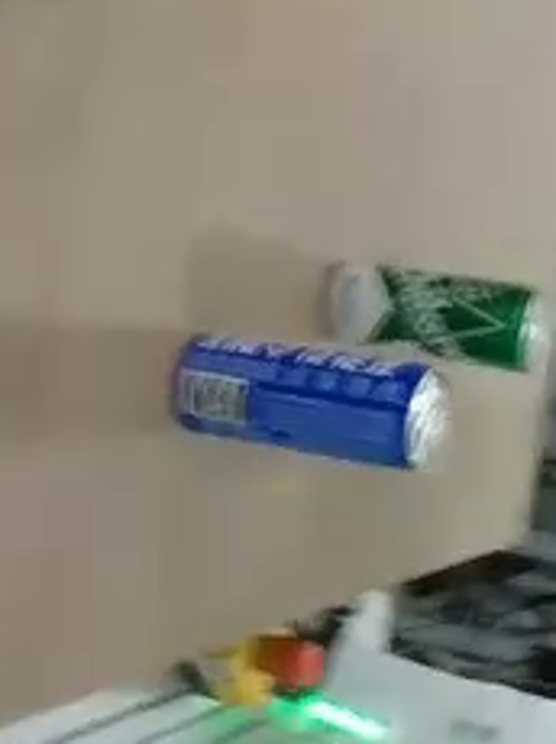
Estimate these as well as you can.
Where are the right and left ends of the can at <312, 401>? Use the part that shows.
<445, 428> and <178, 376>
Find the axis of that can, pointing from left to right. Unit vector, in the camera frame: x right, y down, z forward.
(0.88, 0.16, -0.45)
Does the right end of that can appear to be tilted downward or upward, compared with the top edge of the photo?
Down.
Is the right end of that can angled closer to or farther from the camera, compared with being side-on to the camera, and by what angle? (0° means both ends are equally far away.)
26° closer.
